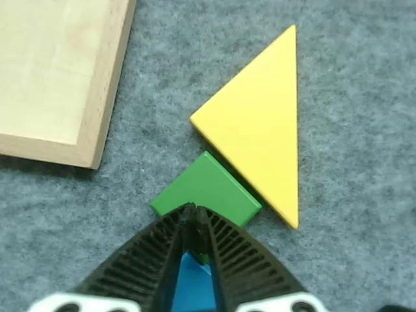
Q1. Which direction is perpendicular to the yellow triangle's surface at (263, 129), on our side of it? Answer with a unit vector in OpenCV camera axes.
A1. x=-0.08, y=-0.17, z=-0.98

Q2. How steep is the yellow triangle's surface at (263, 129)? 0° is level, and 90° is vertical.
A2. 1 degree

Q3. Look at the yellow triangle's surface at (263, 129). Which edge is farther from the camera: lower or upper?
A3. The upper edge

